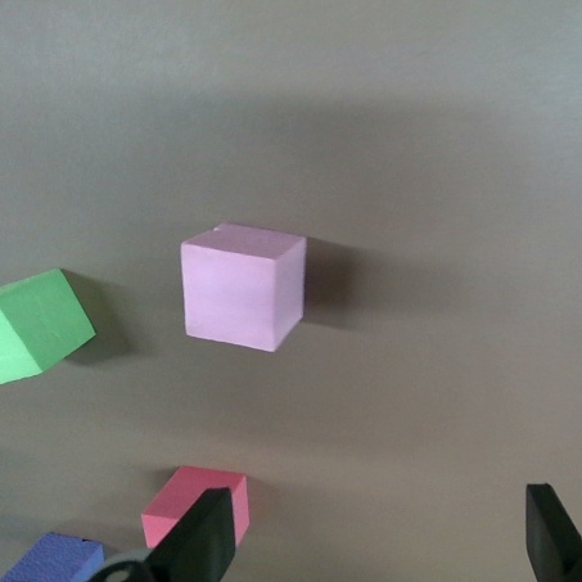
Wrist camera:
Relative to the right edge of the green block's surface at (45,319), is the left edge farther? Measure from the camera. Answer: no
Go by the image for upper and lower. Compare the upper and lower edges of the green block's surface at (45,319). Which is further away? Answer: upper
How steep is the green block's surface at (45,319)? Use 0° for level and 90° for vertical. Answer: 88 degrees
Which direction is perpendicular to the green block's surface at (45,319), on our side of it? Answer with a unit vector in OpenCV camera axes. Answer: [0.89, -0.24, -0.40]
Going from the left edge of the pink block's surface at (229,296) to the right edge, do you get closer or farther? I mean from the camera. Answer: closer
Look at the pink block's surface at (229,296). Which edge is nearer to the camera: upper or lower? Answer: upper
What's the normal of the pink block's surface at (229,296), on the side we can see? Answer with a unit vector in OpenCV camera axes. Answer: [-0.34, 0.33, -0.88]
